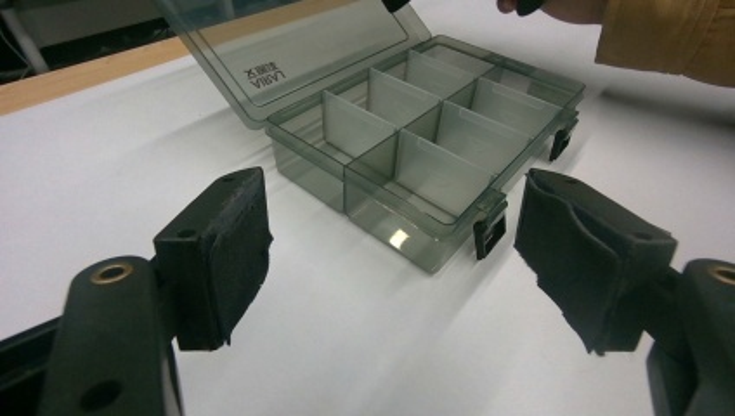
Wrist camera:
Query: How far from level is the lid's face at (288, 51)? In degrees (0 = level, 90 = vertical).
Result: 33°
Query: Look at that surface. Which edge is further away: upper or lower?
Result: upper
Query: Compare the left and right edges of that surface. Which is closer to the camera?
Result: left
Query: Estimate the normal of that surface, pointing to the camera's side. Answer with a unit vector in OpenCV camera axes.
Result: x=0.42, y=-0.31, z=-0.85
